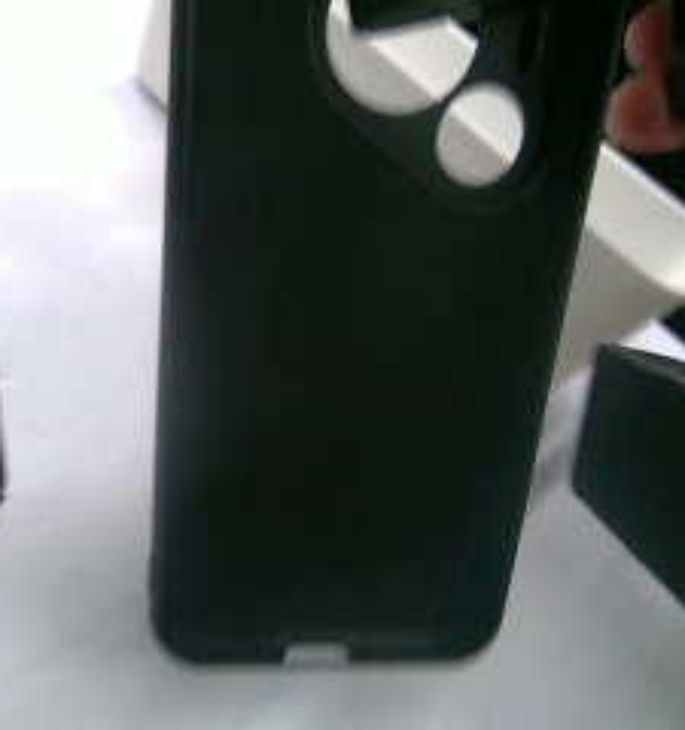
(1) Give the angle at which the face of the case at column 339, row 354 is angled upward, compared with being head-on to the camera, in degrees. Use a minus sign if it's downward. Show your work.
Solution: Normal (right, down, forward): (0.29, 0.29, -0.91)
Result: -17
